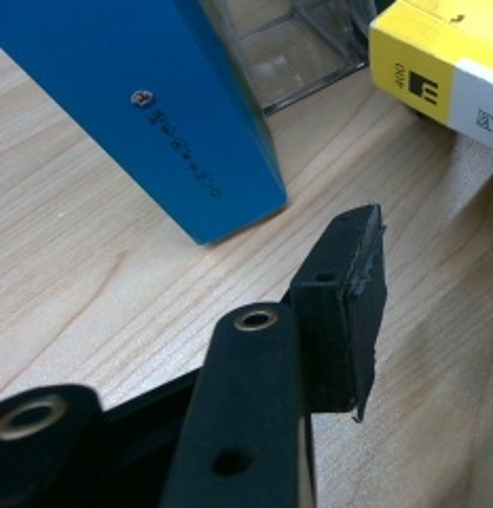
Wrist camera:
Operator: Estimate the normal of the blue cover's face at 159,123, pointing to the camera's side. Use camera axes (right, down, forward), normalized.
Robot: (0.31, 0.72, -0.62)
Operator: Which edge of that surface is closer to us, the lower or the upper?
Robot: the upper edge
